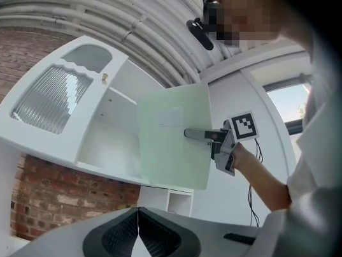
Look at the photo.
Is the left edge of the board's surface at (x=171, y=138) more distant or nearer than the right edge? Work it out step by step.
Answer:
Normal (right, down, forward): [-0.28, -0.06, -0.96]
Result: more distant
